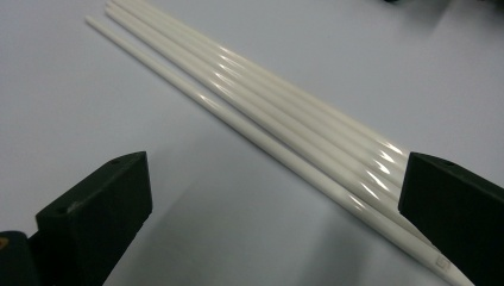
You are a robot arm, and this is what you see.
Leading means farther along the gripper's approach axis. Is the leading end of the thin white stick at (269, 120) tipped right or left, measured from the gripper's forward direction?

Left.

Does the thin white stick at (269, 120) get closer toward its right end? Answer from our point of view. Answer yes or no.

Yes.

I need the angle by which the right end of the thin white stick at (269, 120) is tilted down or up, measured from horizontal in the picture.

36 degrees down.

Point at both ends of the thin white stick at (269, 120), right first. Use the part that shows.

(430, 237) and (109, 5)

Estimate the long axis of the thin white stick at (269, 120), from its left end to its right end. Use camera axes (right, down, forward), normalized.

(0.78, 0.59, -0.22)

